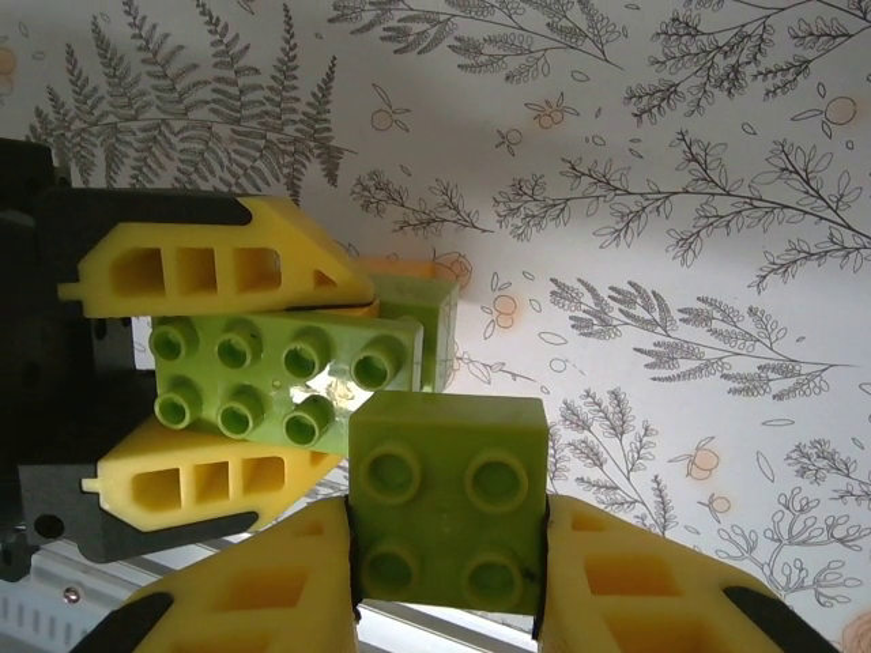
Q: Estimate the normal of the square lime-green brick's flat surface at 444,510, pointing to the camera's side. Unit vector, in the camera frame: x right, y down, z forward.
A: x=-0.10, y=0.01, z=-0.99
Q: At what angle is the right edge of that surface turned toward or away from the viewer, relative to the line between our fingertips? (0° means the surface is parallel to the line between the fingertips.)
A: 5 degrees toward the viewer
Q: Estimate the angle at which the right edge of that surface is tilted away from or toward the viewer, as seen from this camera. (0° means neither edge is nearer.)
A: 5 degrees toward the viewer
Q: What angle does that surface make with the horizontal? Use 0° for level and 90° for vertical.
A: 14 degrees
